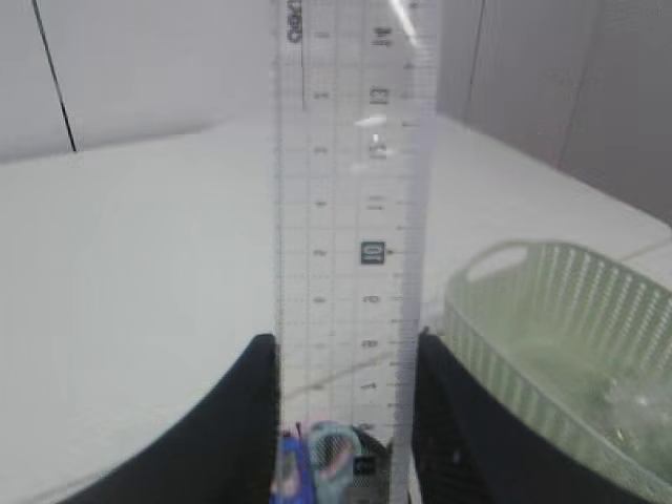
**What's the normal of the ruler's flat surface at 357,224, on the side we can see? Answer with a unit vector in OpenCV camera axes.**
[-0.01, 0.26, -0.96]

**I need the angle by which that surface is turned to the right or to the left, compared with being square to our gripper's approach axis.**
0 degrees

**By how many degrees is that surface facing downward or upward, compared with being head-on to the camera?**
12 degrees down

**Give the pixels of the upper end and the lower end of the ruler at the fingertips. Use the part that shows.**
352,0 and 353,501

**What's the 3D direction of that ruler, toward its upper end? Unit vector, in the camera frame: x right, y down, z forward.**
[-0.01, -0.96, -0.26]

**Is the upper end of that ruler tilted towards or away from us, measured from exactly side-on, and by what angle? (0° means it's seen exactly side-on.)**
18 degrees towards

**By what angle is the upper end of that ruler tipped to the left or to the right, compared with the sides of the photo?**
0 degrees

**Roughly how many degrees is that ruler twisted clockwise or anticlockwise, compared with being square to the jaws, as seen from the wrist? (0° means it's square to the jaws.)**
1 degree anticlockwise

